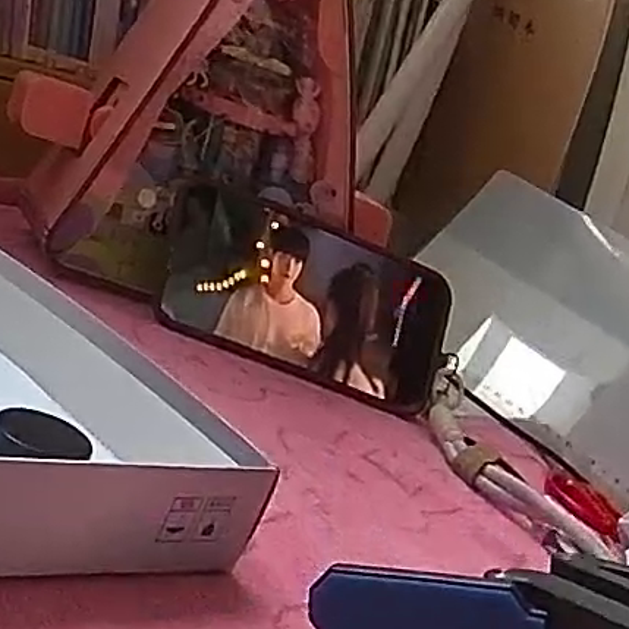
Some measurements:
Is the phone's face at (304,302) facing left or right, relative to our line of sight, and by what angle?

21° right.

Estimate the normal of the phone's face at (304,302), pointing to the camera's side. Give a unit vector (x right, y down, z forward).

(0.37, -0.05, -0.93)

